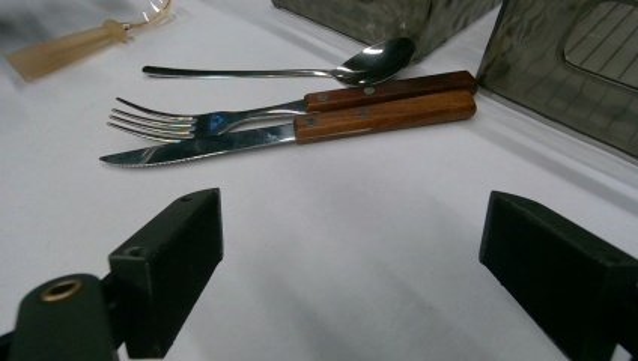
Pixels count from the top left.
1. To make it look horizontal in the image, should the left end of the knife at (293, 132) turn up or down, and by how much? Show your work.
Ends: left (102, 165); right (474, 101)
Result: Turn it 10° up.
